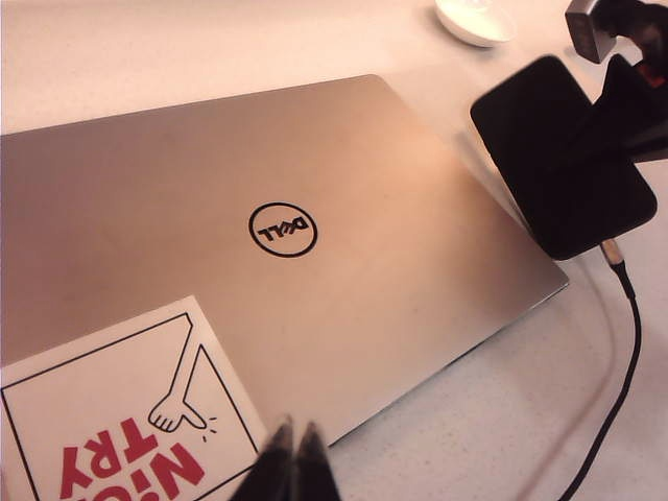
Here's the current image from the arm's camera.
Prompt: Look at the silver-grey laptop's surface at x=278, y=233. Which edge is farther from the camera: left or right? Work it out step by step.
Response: Normal (right, down, forward): (0.27, -0.58, -0.77)
Result: the right edge

